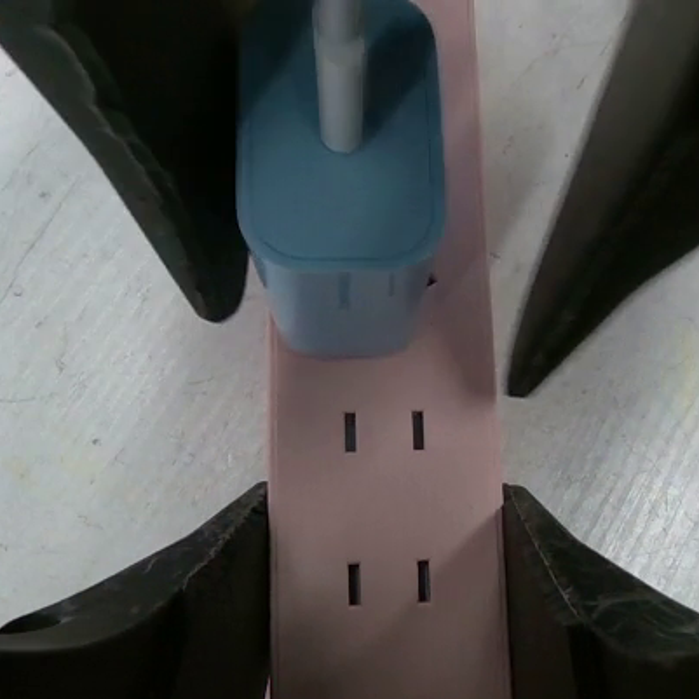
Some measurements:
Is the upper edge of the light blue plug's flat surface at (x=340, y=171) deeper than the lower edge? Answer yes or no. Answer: Yes
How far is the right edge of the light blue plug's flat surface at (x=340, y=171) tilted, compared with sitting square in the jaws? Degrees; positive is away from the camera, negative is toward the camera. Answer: 3
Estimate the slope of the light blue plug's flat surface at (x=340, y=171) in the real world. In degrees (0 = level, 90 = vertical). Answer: 2 deg
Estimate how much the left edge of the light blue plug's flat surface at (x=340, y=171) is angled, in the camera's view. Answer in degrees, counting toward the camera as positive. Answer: -4
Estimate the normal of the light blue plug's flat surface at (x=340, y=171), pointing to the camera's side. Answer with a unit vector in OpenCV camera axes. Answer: (-0.05, -0.23, -0.97)
